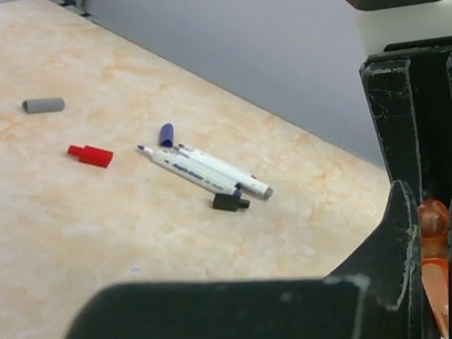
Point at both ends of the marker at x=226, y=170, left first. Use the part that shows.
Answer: x=178, y=145 and x=272, y=193
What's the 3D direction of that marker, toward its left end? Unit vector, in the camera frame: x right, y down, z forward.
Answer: (-0.84, -0.48, 0.26)
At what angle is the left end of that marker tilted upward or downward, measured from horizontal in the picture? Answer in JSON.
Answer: {"direction": "up", "degrees": 27}
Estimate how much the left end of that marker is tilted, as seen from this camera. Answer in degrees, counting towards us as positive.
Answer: -15
